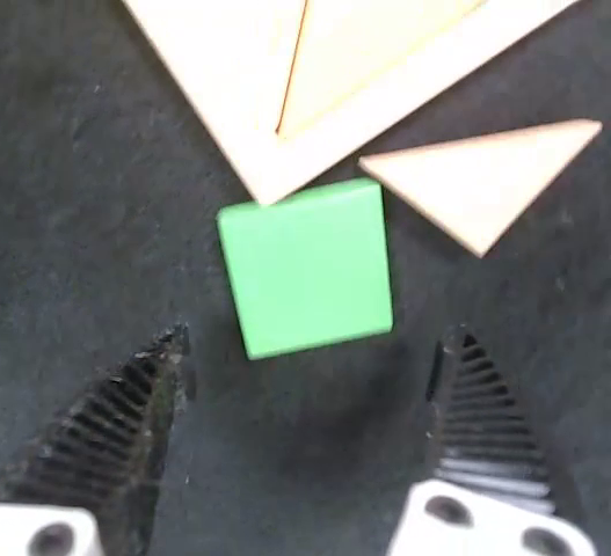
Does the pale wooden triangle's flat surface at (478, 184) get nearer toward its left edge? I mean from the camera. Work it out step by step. Normal (right, down, forward): x=0.14, y=0.36, z=-0.92
Result: Yes.
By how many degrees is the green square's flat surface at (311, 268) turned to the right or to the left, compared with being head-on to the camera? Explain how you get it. Normal (right, down, forward): x=0.17, y=0.36, z=-0.92
Result: 11° right.
